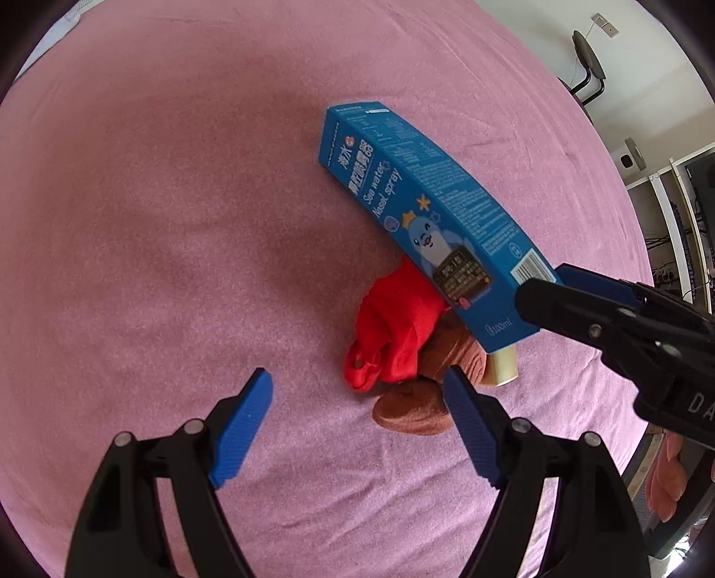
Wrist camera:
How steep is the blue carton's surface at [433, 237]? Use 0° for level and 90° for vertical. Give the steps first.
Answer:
Normal (right, down, forward): (-0.74, 0.39, -0.54)
Up: (0.24, -0.18, -0.95)
Result: 75°.
